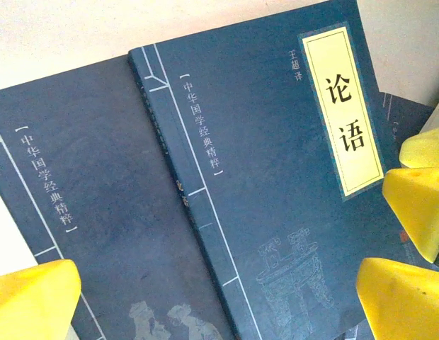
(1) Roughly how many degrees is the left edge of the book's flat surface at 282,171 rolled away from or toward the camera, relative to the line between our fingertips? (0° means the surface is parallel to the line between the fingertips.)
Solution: 19 degrees toward the camera
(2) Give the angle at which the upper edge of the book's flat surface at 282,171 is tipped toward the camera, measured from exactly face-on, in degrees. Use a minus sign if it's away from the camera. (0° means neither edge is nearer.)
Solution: 5
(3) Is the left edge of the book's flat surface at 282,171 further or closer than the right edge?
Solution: closer
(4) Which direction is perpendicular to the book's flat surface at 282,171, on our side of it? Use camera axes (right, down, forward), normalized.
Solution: (0.34, 0.07, -0.94)
